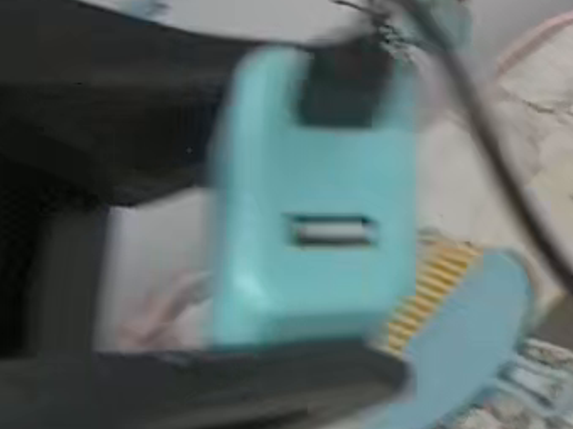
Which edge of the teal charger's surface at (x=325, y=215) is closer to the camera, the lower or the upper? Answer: The lower edge
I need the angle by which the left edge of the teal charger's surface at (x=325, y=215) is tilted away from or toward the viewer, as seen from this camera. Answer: 9 deg toward the viewer
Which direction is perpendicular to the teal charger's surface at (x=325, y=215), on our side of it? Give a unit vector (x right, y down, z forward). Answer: (0.13, -0.18, -0.97)
